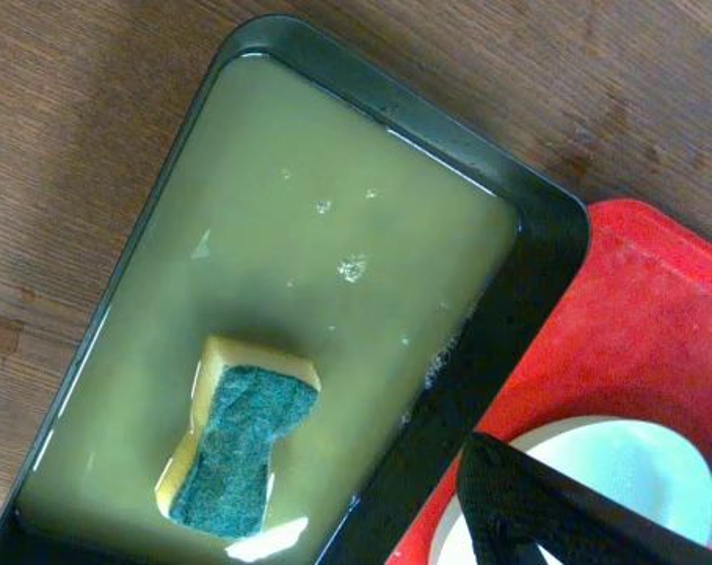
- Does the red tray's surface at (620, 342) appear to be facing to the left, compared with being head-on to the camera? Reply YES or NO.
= NO
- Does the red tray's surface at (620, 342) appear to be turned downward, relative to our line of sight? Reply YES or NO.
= YES
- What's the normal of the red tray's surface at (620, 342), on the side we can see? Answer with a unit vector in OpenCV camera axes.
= x=0.41, y=0.27, z=-0.87
